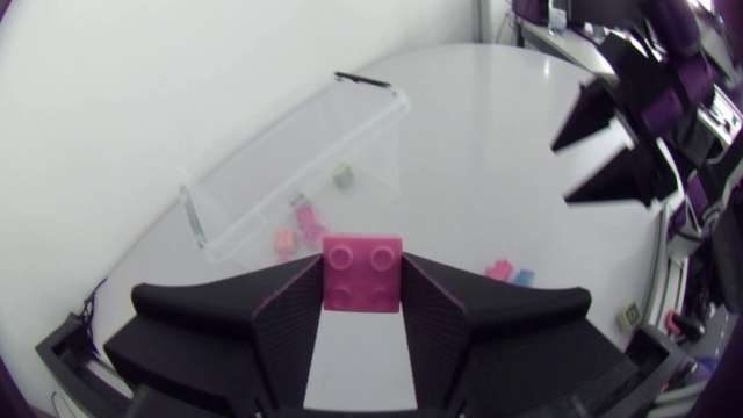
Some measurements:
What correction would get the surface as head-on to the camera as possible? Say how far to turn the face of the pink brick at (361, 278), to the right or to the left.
Turn it right by 3°.
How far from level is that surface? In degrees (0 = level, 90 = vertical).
39°.
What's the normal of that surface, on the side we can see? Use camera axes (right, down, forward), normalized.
x=-0.01, y=0.03, z=-1.00
